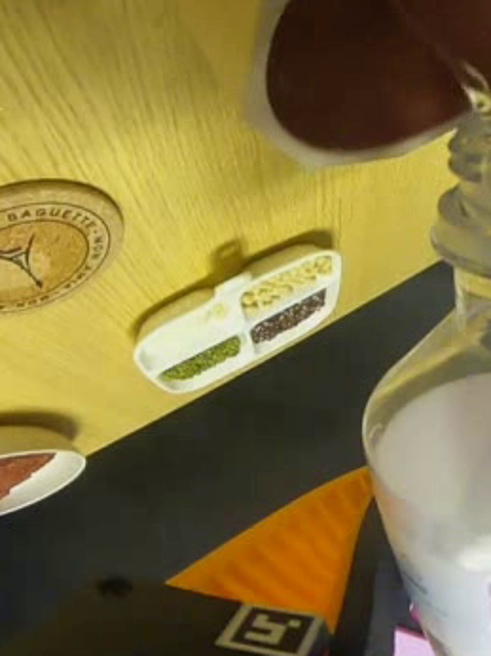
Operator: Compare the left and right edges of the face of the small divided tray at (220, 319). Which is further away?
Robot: Right
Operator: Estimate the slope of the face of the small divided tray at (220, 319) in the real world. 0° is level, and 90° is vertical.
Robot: 9°
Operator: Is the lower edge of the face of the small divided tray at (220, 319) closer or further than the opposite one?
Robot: Further
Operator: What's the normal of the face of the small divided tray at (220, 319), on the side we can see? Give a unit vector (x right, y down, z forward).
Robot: [0.51, 0.72, -0.47]
